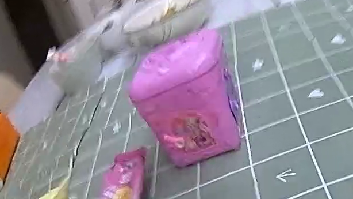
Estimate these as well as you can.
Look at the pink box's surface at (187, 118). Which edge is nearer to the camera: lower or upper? upper
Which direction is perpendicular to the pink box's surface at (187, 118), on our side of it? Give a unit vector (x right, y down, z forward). (-0.07, 0.59, -0.80)
